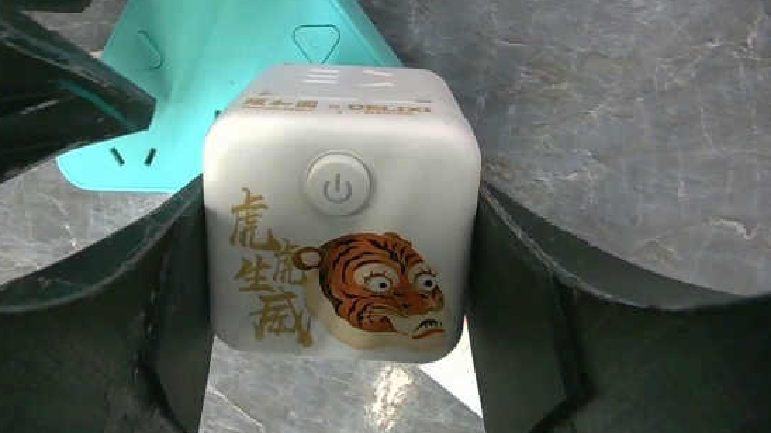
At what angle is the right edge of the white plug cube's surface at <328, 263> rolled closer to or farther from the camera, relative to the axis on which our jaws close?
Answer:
3 degrees closer
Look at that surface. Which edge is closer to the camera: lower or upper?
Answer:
Upper
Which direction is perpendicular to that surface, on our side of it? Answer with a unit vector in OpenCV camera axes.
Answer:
x=0.01, y=0.37, z=-0.93
